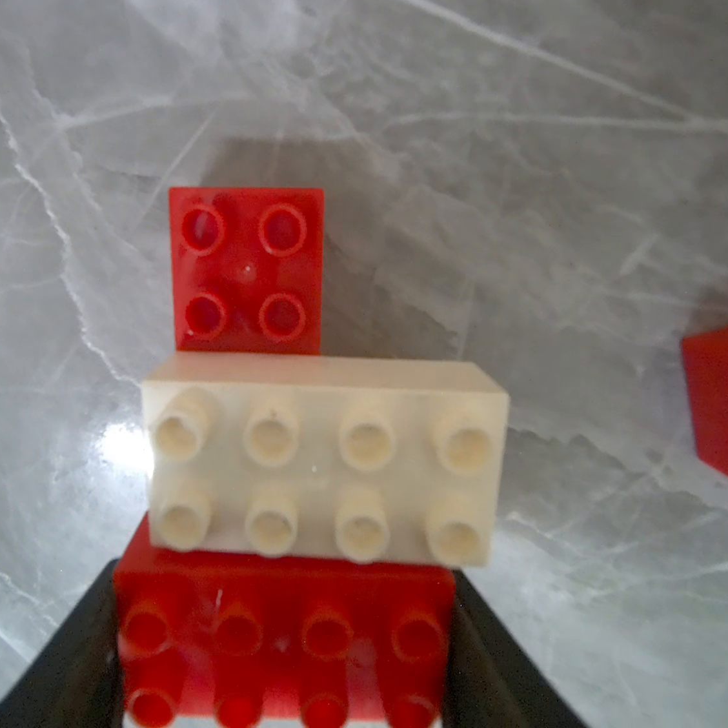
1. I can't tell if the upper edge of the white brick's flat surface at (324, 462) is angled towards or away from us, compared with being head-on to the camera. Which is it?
Towards
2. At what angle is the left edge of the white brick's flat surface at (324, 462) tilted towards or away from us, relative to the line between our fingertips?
Away by 1°
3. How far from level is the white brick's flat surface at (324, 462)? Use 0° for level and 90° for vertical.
5°
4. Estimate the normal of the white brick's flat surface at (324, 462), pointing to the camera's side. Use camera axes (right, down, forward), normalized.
x=0.15, y=0.21, z=-0.97
